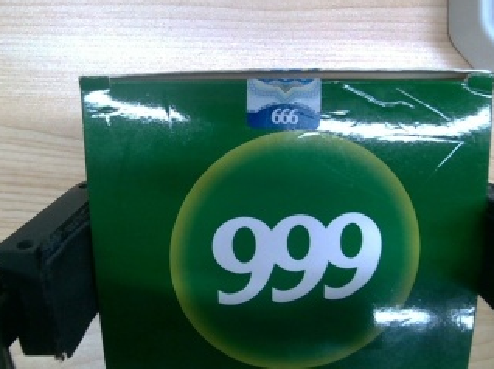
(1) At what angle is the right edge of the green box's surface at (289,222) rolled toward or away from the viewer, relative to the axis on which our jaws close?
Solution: away from the viewer by 3°
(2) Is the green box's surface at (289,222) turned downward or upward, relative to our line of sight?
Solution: downward
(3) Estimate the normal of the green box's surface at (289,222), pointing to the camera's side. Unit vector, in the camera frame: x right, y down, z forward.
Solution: [0.04, 0.17, -0.98]
